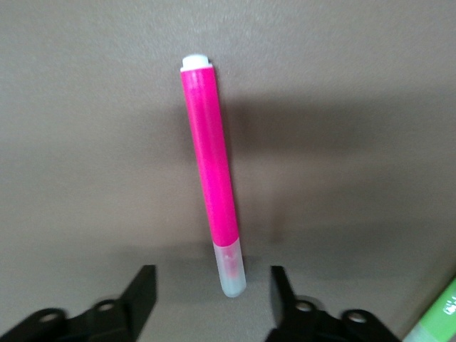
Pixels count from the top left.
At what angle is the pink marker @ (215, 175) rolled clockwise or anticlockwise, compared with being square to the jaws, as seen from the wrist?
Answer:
Anticlockwise by 7 degrees.
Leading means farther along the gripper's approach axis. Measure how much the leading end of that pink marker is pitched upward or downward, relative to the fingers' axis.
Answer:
Downward by 74 degrees.
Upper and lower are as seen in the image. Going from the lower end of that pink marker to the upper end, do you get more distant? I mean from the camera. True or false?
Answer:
False.
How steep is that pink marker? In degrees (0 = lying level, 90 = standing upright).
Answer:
2 degrees.
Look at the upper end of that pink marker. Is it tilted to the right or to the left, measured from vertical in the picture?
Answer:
To the left.
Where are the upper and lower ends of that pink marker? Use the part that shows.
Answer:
(195, 54) and (235, 297)
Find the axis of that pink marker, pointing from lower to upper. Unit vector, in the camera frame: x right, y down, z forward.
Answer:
[-0.14, -0.93, -0.34]
